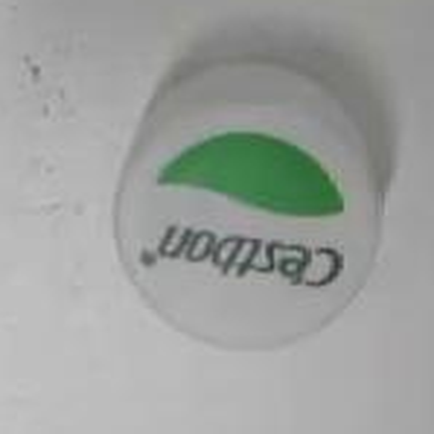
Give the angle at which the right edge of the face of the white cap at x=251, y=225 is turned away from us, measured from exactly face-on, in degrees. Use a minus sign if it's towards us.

-4

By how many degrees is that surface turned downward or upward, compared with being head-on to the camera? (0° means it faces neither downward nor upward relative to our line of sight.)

24 deg down

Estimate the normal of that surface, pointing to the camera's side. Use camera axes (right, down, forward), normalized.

x=-0.09, y=0.41, z=-0.91

